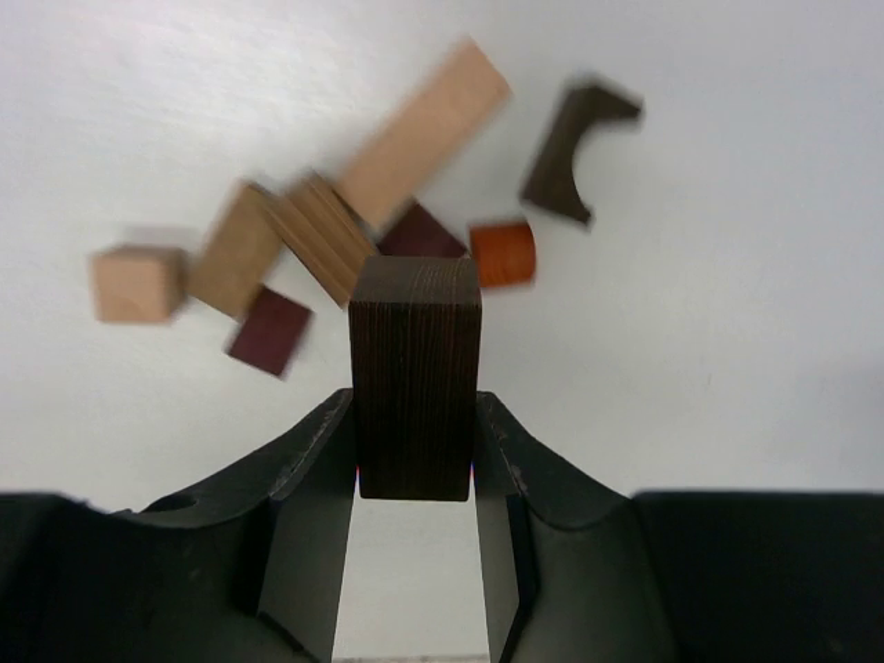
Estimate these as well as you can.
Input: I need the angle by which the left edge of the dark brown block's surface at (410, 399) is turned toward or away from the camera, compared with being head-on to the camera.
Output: Away by 4°.
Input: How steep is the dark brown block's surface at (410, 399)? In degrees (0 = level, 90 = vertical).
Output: 13°.
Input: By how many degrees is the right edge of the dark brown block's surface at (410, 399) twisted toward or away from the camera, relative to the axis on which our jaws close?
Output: Toward by 1°.
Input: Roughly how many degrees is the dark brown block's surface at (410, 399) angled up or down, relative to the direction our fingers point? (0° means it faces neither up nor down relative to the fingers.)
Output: Up by 23°.
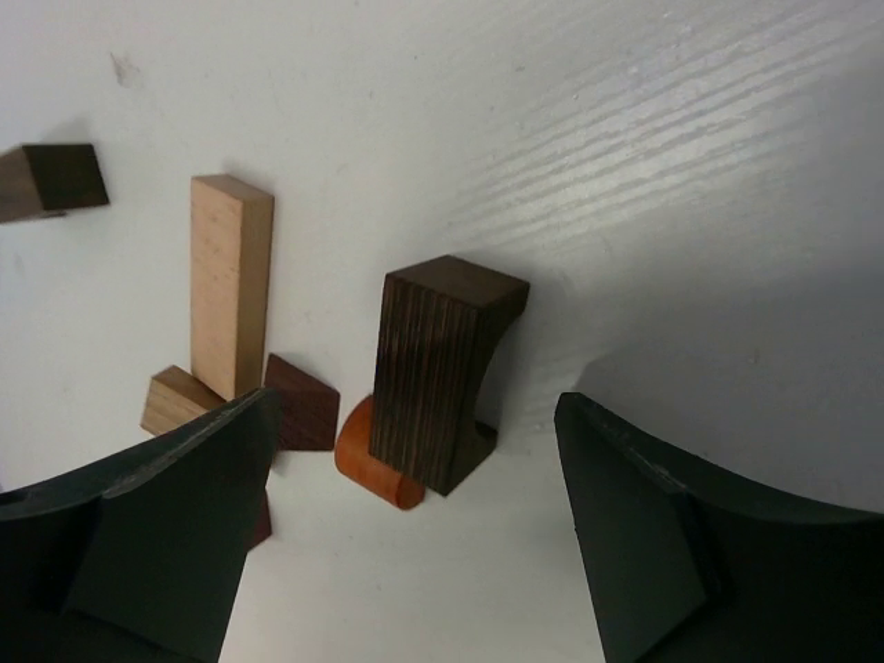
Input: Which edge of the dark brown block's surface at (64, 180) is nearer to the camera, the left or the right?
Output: Left.
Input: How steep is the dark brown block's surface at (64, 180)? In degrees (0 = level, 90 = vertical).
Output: 88°.
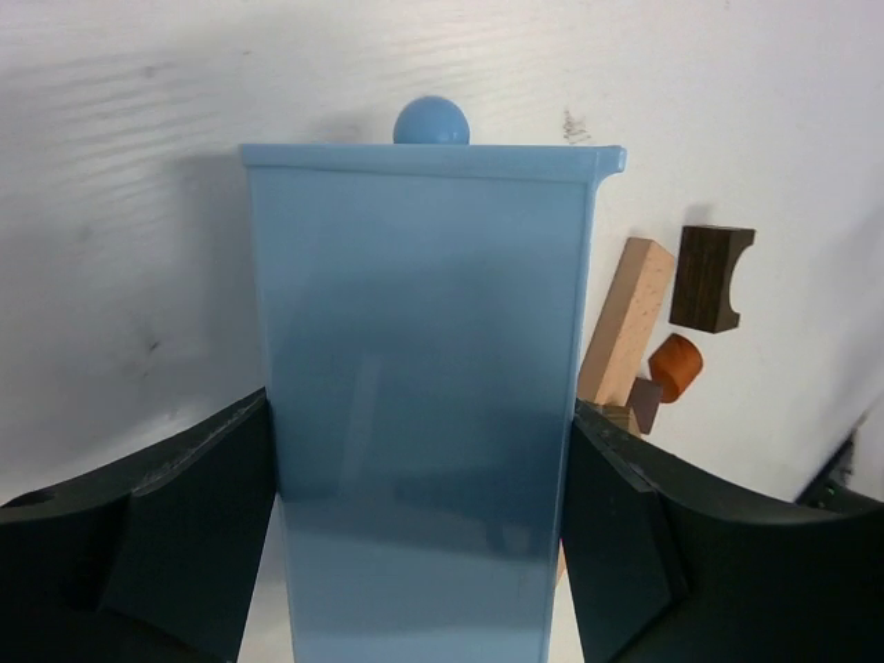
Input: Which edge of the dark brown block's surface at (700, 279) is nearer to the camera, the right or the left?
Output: Right.
